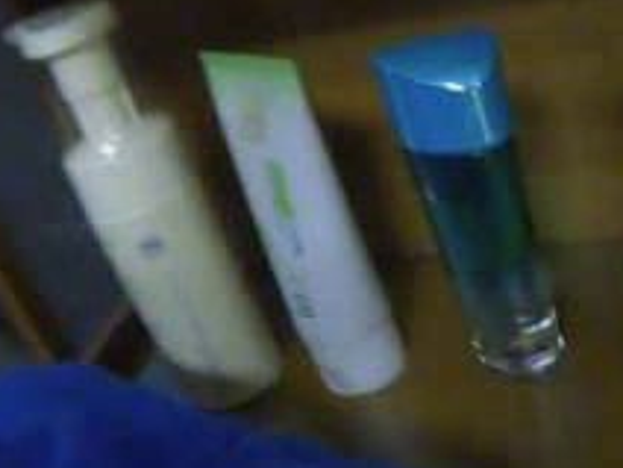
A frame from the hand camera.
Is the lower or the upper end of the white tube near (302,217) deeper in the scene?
Lower
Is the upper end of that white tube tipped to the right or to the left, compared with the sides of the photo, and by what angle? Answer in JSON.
{"direction": "left", "degrees": 21}
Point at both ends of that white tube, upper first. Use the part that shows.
(241,42) and (373,390)
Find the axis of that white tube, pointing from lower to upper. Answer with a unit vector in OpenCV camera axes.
[-0.31, -0.87, -0.38]
